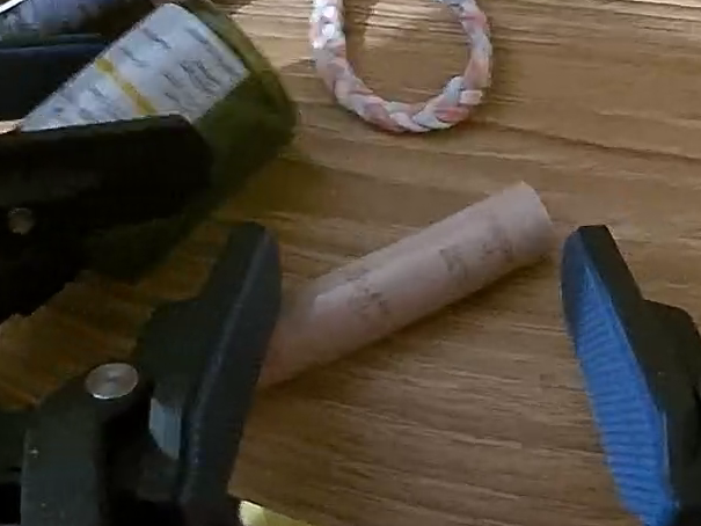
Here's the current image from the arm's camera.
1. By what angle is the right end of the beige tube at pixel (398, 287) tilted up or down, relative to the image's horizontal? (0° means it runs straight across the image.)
27 degrees up
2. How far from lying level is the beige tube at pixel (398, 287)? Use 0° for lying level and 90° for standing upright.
2 degrees
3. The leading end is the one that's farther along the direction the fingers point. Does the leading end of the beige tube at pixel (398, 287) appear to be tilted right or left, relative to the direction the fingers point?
right
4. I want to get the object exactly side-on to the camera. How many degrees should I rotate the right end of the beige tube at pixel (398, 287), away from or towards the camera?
turn it 5 degrees towards the camera
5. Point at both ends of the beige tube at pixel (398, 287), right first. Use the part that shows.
(545, 209) and (248, 359)
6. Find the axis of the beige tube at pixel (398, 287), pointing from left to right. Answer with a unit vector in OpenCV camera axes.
[0.89, -0.45, 0.04]
